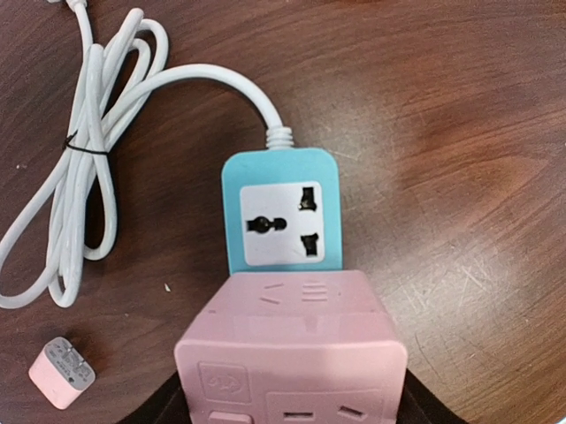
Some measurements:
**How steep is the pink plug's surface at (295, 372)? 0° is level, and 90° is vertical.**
2 deg

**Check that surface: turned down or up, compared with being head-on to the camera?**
Down

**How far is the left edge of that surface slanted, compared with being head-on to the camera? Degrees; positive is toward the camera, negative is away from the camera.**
-3

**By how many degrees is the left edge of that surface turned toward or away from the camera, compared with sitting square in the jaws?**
Away from the camera by 3 deg

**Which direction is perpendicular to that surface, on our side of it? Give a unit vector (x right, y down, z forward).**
x=-0.09, y=0.08, z=-0.99

